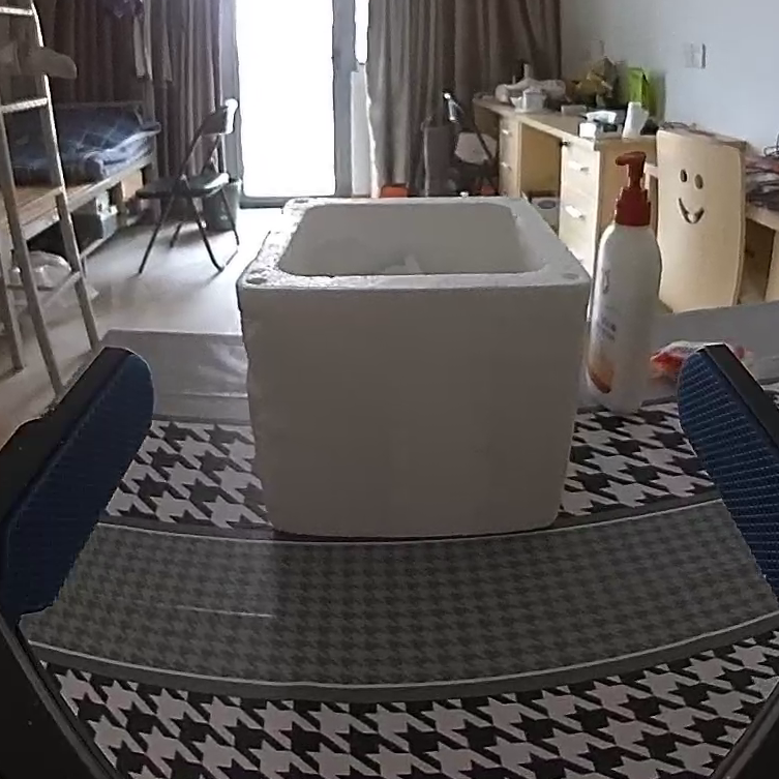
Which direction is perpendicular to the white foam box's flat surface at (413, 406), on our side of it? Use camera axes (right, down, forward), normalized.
x=0.00, y=0.52, z=-0.85
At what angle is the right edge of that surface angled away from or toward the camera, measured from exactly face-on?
2° away
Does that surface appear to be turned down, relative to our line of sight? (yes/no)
Yes
